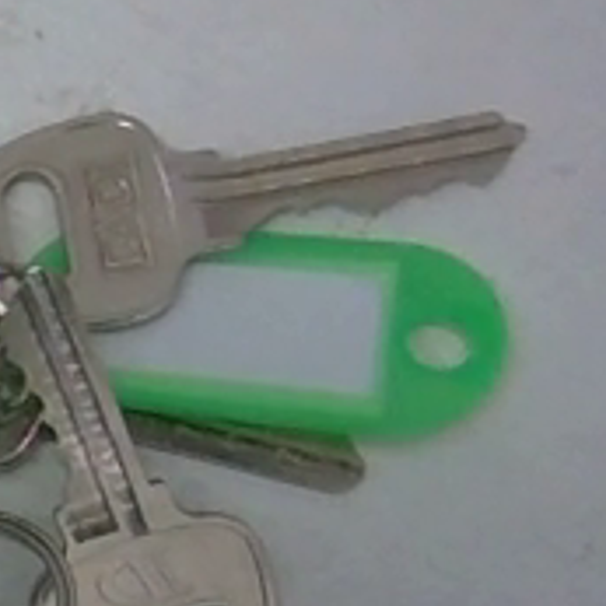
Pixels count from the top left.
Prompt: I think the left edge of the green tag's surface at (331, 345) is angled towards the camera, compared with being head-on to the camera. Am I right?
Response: yep

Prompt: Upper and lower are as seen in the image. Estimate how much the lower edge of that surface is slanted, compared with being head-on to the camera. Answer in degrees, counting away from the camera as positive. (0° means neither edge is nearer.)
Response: -4

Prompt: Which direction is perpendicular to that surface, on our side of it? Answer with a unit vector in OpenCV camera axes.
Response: [0.22, -0.09, -0.97]

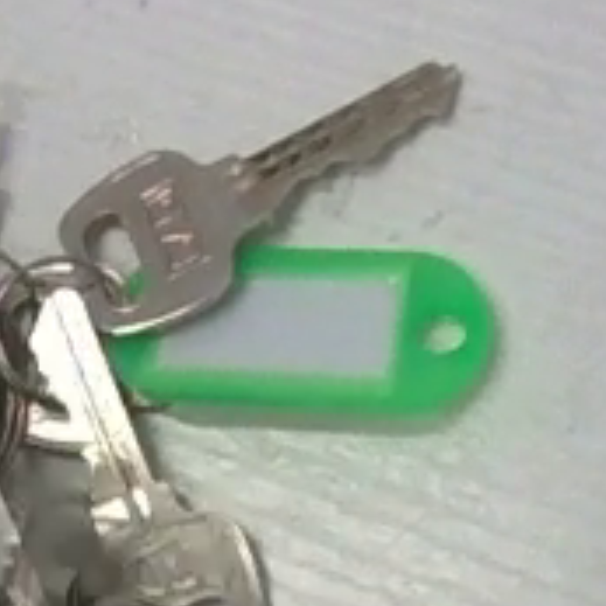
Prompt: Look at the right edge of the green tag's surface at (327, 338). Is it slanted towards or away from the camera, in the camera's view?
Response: towards

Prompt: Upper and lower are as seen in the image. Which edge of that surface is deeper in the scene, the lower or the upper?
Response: upper

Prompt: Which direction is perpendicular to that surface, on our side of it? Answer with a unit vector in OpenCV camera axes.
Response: [-0.18, -0.33, -0.93]

